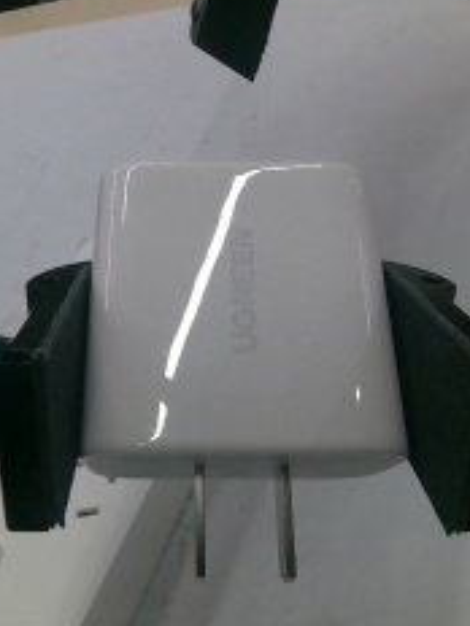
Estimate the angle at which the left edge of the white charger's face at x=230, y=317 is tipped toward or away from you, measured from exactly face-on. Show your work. Normal (right, down, forward): (0.04, -0.40, -0.91)
Result: 2 degrees toward
